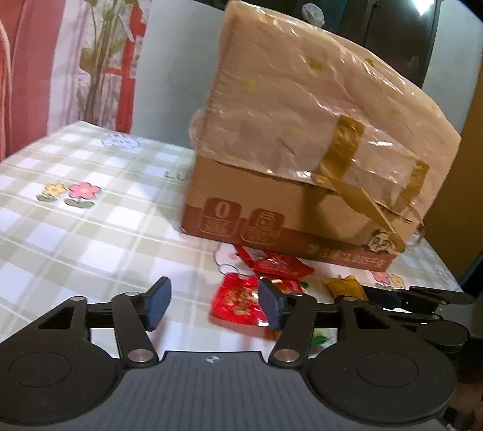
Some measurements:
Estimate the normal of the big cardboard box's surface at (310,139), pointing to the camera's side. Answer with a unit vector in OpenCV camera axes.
[0.05, 0.57, -0.82]
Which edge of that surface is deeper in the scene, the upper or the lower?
lower
